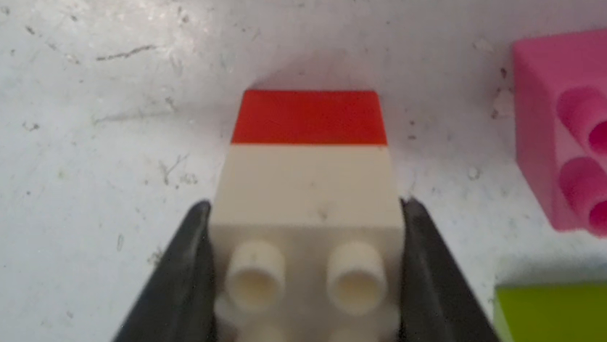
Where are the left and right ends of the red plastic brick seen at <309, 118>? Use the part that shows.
<233, 118> and <385, 119>

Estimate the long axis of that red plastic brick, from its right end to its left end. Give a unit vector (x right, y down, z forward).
(-1.00, -0.01, 0.06)

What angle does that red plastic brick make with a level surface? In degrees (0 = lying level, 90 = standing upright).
1°

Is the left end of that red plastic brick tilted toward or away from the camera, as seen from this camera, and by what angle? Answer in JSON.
{"direction": "away", "degrees": 3}

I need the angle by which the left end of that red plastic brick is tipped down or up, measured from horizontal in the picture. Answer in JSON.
{"direction": "none", "degrees": 0}

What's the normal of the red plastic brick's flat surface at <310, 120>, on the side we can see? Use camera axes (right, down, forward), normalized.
(-0.04, -0.61, -0.79)

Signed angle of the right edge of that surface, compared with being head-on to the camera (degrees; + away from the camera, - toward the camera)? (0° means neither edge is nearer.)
-3

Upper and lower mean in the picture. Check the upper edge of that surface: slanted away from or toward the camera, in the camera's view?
away

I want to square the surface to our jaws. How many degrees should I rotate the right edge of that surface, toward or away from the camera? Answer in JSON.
{"turn": "away", "degrees": 2}

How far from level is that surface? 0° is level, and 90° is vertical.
76°

